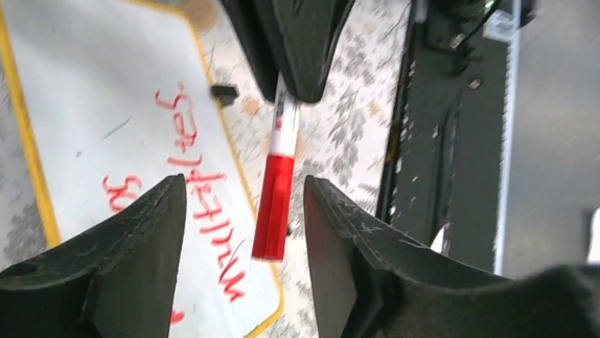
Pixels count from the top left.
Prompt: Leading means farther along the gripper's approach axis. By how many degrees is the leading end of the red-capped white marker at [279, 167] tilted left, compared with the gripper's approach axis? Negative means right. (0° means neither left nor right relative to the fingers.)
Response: -9

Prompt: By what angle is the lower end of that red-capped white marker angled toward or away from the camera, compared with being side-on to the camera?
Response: 4° toward

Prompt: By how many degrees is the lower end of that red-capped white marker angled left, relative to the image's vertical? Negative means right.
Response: 7

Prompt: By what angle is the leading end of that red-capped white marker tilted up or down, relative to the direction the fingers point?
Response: 32° up

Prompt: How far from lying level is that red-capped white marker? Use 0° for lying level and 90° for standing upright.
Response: 6°

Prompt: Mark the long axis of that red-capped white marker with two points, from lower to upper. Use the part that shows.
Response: [268, 259] and [291, 78]

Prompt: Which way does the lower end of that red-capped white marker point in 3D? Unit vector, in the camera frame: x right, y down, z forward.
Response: (-0.12, 0.99, -0.07)

